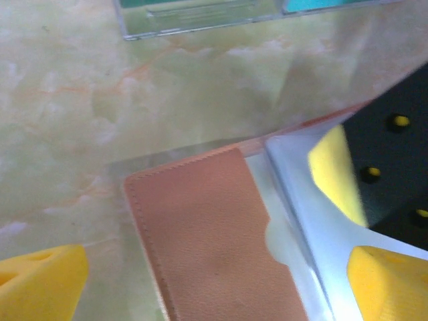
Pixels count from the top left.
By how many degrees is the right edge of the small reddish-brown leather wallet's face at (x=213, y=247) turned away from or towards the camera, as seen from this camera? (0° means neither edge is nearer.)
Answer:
away by 10 degrees
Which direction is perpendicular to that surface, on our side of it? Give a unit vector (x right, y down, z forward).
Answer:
x=0.17, y=-0.25, z=-0.95
